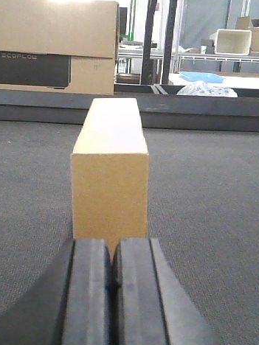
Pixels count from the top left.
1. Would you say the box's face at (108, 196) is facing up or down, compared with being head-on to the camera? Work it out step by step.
Normal (right, down, forward): [0.07, 0.36, -0.93]
Result: Down
